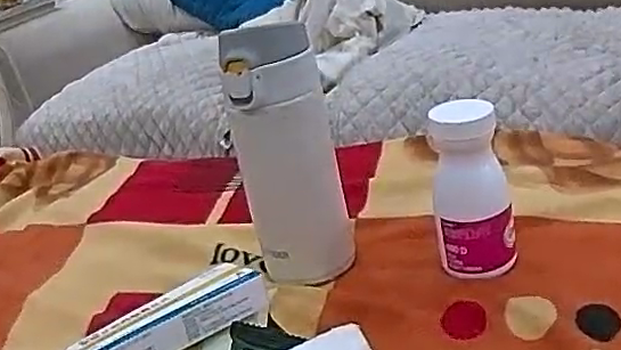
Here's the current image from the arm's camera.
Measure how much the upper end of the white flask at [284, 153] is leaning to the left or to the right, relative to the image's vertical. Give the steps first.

Ends: upper [257, 23]; lower [316, 283]
Result: left by 13 degrees

